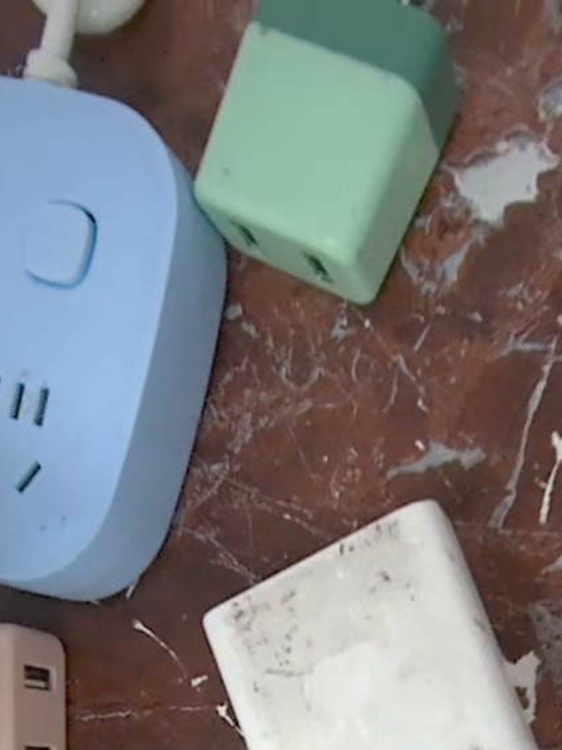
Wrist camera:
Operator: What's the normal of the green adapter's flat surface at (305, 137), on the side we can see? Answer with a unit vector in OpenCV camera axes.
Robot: [-0.35, -0.29, -0.89]
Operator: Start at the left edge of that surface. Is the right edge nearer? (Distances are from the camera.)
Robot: yes
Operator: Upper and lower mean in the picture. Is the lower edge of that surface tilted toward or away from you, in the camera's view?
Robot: toward
